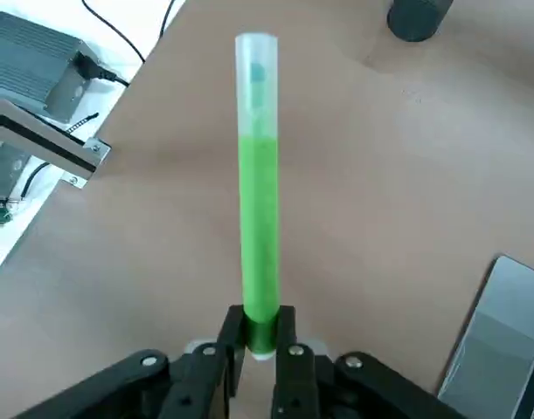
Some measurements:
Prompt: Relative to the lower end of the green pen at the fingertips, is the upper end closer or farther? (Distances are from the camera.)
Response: closer

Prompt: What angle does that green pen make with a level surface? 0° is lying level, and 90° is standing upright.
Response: 23°

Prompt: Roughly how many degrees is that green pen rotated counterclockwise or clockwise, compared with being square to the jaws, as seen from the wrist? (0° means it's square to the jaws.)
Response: 1° clockwise

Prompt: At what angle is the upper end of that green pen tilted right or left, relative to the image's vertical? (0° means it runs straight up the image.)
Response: 0°

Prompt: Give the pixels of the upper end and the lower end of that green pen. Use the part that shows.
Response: (257, 33) and (260, 358)

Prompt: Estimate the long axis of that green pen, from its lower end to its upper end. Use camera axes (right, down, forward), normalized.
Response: x=0.00, y=-0.98, z=-0.21

